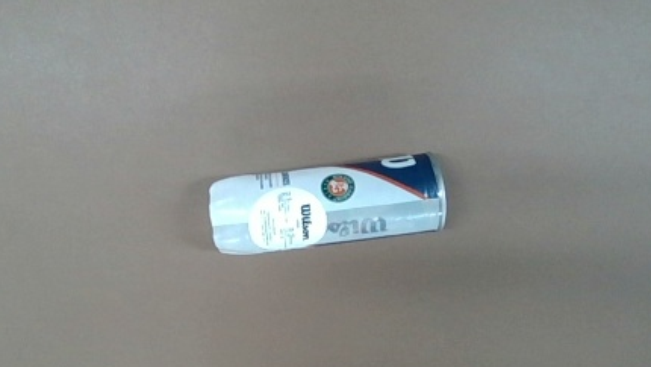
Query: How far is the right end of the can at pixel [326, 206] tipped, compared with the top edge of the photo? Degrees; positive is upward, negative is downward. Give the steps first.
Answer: Ends: right [445, 192]; left [210, 220]
Result: 7
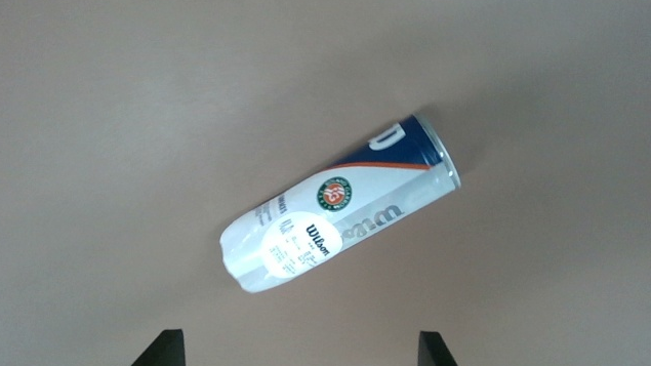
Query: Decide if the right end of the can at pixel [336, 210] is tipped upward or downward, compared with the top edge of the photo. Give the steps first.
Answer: Ends: right [445, 148]; left [228, 271]
Result: upward
